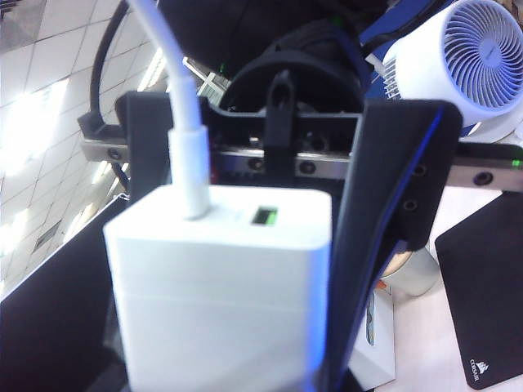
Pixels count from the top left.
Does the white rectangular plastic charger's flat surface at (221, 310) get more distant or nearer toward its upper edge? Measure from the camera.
Nearer.

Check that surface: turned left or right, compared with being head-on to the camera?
Left.

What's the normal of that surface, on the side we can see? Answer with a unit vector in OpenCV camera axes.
(-0.16, 0.37, -0.91)

